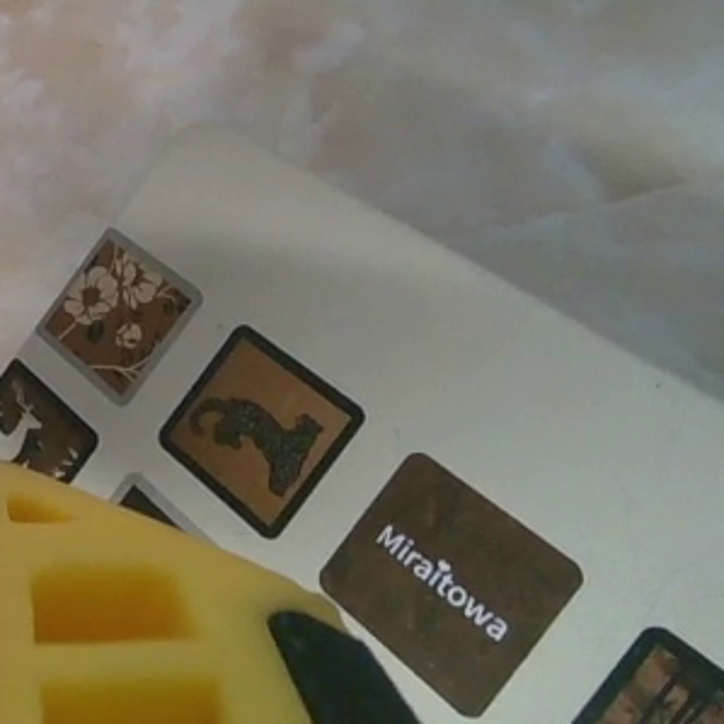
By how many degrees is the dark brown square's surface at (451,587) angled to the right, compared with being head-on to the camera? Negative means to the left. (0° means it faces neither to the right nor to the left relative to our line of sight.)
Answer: -9
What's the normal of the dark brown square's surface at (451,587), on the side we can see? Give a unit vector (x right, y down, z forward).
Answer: [-0.22, -0.18, -0.96]
